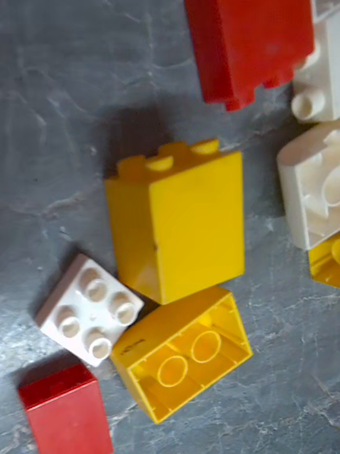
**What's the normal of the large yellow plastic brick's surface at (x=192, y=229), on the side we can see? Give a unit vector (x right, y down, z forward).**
[0.55, 0.15, -0.82]

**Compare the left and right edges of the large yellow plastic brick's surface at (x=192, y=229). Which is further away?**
Right

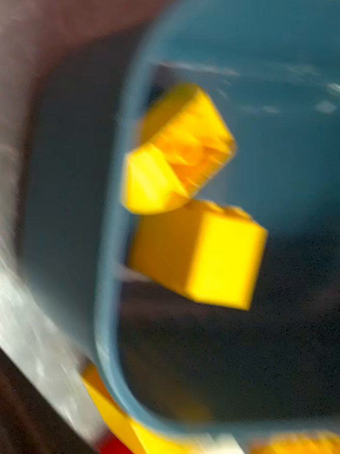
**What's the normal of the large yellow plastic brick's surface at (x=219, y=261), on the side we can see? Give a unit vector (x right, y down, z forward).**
[0.75, 0.24, -0.62]

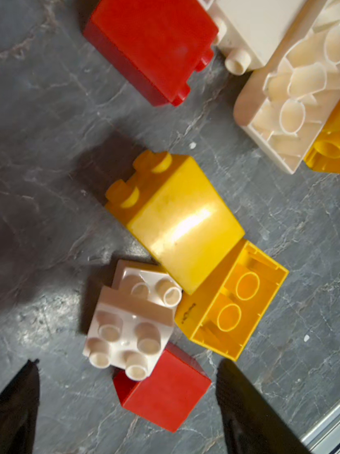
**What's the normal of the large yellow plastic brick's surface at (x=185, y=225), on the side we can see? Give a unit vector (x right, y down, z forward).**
[0.44, 0.26, -0.86]

